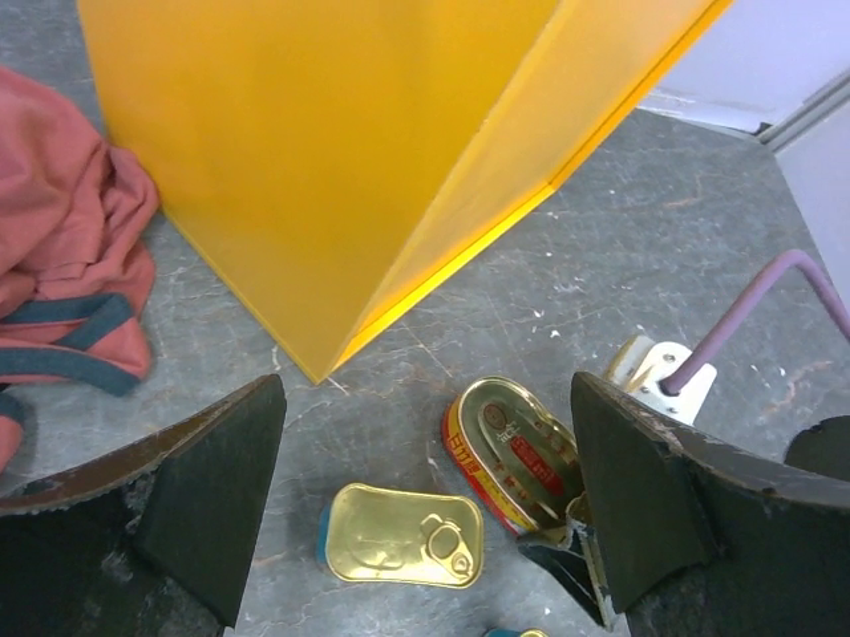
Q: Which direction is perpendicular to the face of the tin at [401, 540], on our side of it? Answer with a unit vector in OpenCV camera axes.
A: [0.37, -0.38, -0.85]
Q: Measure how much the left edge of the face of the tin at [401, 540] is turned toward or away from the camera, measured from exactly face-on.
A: 19 degrees toward the camera.
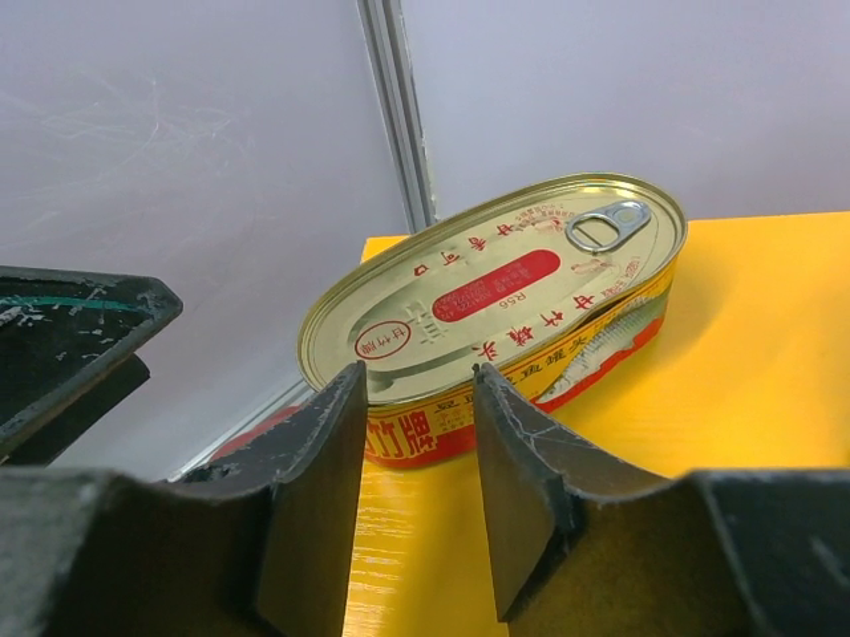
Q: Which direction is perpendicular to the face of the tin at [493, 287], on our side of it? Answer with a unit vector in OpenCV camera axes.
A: [-0.18, -0.66, -0.73]
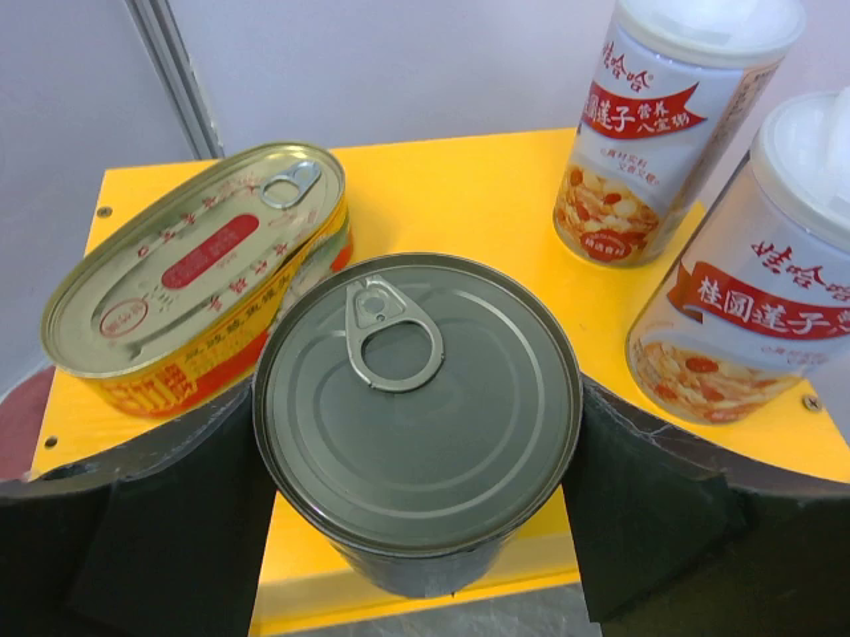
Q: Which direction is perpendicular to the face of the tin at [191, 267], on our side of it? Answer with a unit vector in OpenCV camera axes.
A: [0.01, -0.55, -0.83]
